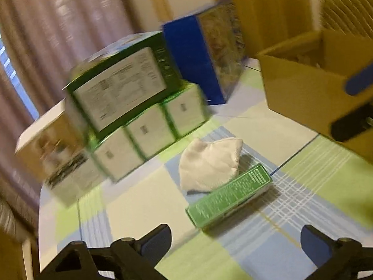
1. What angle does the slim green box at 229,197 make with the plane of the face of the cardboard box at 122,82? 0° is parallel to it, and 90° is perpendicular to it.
7 deg
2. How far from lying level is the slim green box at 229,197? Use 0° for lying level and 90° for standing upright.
1 deg
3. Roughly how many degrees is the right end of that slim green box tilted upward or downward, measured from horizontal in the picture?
32 deg upward
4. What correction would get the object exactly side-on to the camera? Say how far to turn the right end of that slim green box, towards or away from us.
Turn it 7 deg towards us
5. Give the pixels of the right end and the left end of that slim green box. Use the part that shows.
268,172 and 191,221
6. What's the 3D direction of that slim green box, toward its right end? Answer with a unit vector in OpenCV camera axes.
x=0.86, y=-0.50, z=0.08
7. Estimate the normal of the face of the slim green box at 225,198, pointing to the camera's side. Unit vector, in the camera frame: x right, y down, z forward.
x=-0.11, y=-0.34, z=-0.93
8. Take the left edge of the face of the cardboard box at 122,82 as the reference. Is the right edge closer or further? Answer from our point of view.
Further
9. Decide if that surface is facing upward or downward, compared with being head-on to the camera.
Downward
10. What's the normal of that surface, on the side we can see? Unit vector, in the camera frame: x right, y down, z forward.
x=0.43, y=0.37, z=-0.82
